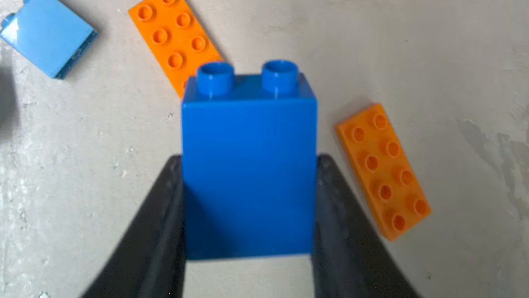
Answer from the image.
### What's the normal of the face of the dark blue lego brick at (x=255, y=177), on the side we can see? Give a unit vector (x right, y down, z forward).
x=0.12, y=0.44, z=-0.89

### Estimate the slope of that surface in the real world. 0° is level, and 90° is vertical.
20 deg

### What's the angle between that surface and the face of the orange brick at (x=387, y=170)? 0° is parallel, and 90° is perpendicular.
22 deg

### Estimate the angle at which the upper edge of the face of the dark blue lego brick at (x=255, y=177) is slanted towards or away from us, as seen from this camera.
30 deg towards

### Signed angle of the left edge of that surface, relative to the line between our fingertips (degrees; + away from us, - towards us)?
-5

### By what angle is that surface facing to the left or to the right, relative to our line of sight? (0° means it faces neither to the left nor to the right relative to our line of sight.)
6 deg right

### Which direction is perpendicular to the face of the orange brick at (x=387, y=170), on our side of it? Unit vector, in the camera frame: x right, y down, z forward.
x=0.19, y=0.08, z=-0.98

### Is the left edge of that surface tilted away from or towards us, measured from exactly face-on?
towards

